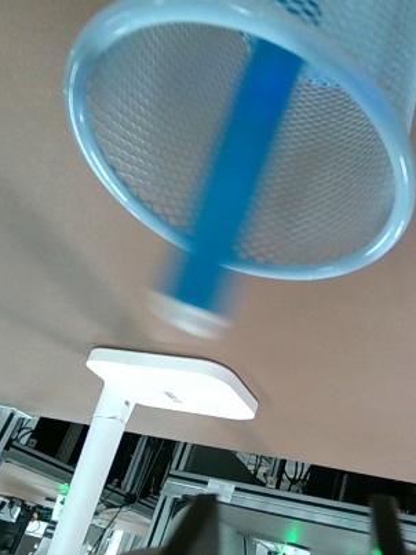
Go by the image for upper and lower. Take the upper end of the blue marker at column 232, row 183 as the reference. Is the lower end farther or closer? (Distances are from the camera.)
closer
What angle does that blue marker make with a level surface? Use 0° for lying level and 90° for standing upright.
67 degrees
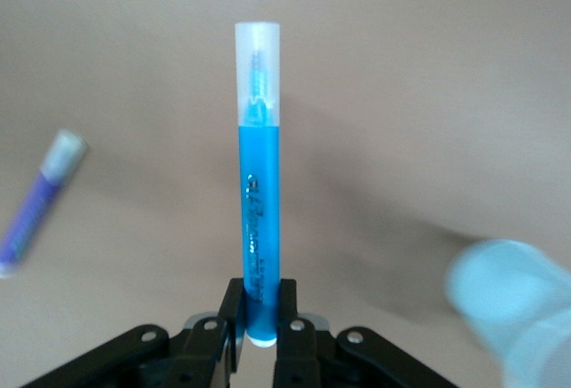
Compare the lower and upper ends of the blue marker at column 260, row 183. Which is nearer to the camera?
the upper end
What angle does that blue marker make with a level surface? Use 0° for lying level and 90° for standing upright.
1 degree
